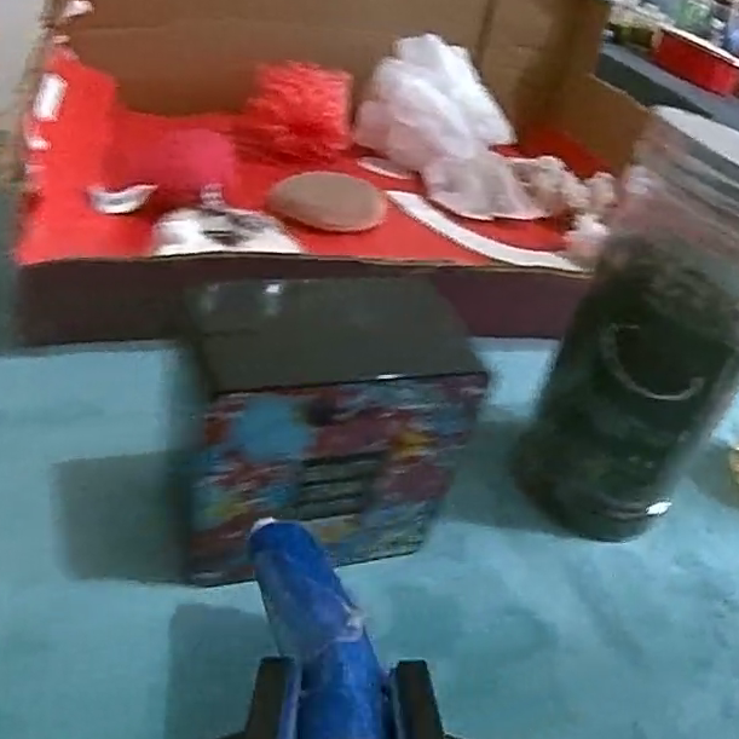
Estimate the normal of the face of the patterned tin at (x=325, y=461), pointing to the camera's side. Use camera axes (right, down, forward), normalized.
(0.36, 0.62, -0.70)
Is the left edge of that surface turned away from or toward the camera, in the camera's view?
Toward.
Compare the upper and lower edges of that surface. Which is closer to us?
Upper.
